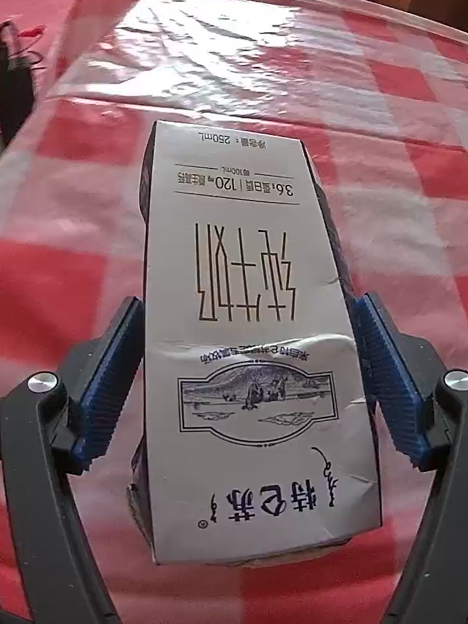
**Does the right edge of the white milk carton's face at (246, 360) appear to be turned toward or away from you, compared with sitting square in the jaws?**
away

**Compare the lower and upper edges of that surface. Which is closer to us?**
lower

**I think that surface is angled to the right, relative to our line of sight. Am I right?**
yep

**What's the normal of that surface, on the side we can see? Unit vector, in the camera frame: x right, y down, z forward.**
x=0.21, y=-0.38, z=-0.90

